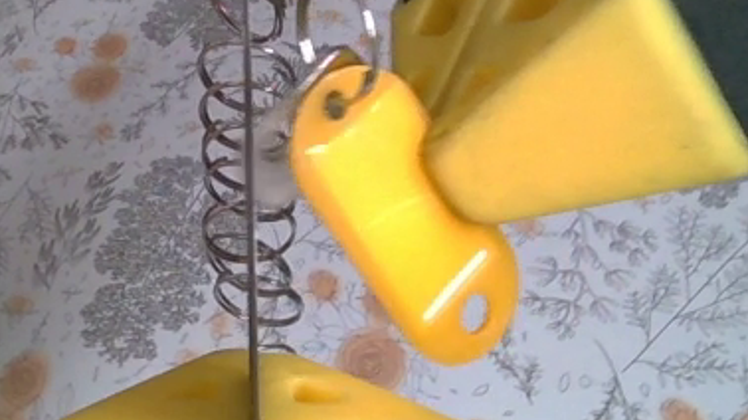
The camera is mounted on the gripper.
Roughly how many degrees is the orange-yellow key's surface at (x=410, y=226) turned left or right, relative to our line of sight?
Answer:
36° right
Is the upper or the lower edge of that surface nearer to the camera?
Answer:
the upper edge
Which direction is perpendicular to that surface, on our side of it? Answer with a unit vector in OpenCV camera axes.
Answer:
x=0.54, y=0.11, z=-0.83
